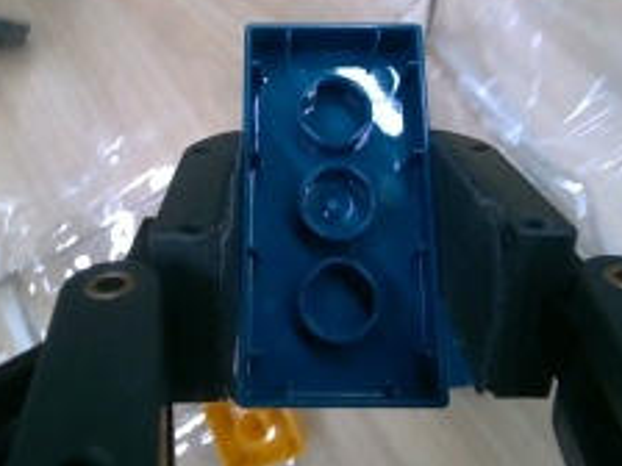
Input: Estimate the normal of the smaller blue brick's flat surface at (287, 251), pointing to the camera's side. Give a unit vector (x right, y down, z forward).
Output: (0.02, -0.19, -0.98)
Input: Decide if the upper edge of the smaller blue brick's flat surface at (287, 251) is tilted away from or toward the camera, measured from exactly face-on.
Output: Away from the camera.
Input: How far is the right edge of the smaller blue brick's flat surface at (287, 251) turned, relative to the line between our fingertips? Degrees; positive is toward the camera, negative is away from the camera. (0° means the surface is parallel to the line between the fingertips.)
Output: 2
